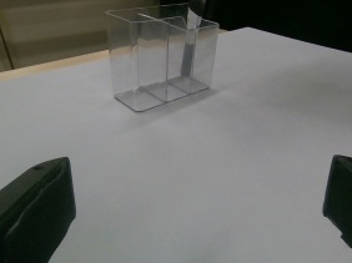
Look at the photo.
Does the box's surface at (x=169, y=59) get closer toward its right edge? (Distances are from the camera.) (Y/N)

N

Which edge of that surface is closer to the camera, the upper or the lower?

Upper

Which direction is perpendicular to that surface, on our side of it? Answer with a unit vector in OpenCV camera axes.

x=0.63, y=0.46, z=-0.62

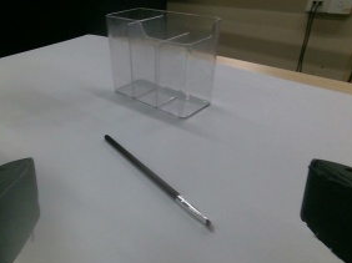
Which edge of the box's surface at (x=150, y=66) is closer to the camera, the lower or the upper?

Upper

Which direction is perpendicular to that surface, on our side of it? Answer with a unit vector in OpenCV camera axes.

x=-0.63, y=0.41, z=-0.65

